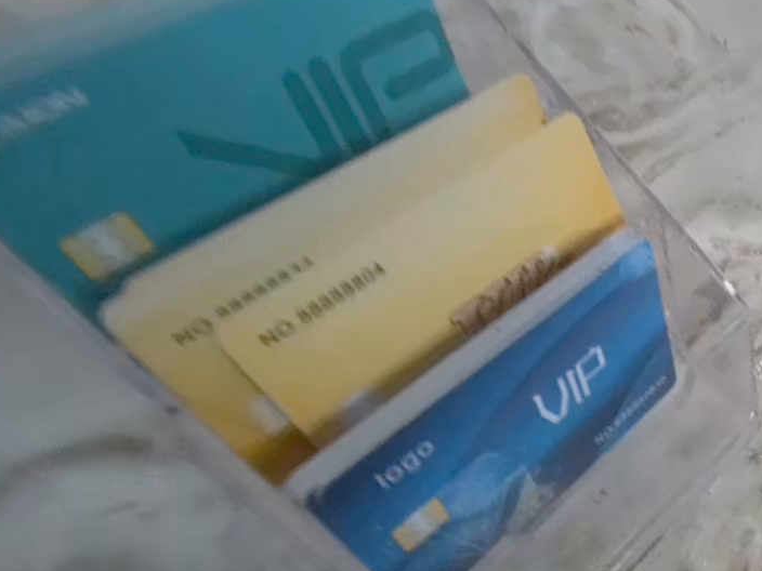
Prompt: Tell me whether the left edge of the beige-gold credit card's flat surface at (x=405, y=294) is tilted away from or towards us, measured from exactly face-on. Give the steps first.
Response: Normal (right, down, forward): x=0.37, y=0.15, z=-0.92
Result: towards

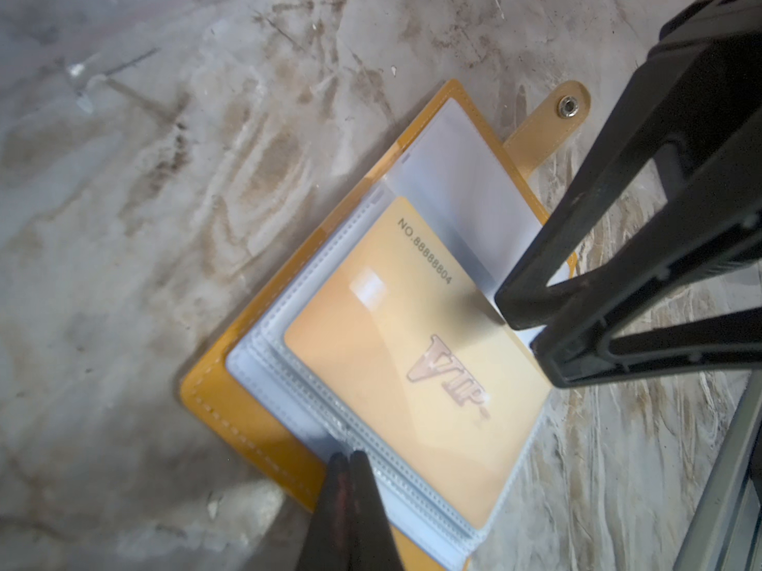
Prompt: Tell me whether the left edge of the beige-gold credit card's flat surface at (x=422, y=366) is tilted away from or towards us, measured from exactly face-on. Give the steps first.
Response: Normal (right, down, forward): x=0.51, y=-0.11, z=-0.85
Result: towards

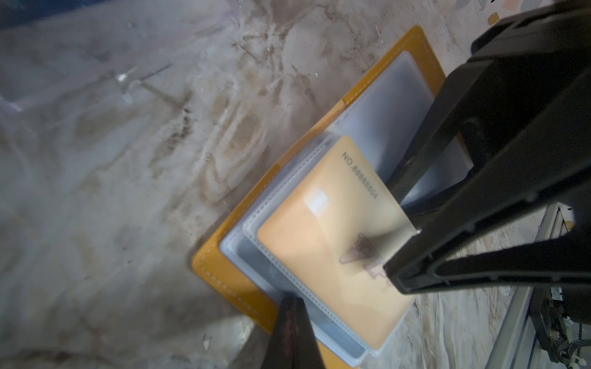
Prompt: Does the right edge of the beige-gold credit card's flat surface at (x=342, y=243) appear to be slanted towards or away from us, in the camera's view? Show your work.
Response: Normal (right, down, forward): x=0.31, y=0.05, z=-0.95
Result: away

